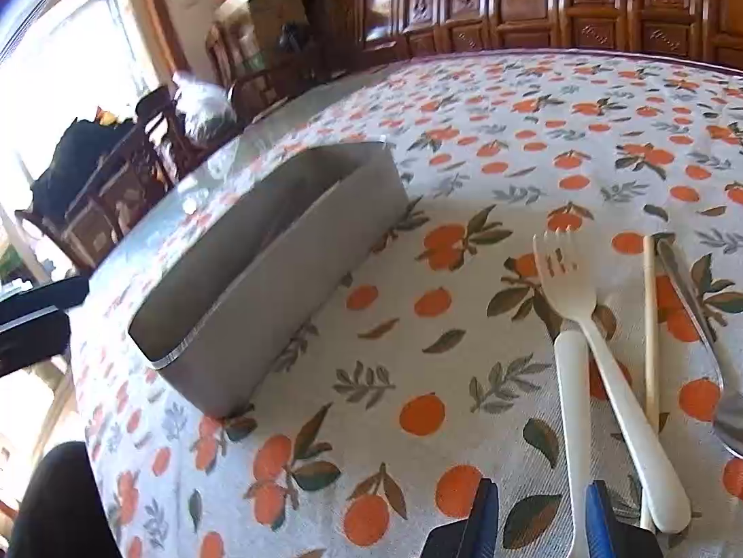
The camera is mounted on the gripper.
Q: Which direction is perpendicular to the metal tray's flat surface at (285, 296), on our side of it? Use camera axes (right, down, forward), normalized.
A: [0.70, 0.18, -0.69]
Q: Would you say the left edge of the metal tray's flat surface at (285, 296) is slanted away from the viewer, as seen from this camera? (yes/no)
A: no
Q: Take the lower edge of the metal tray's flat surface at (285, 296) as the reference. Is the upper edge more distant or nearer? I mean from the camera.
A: nearer
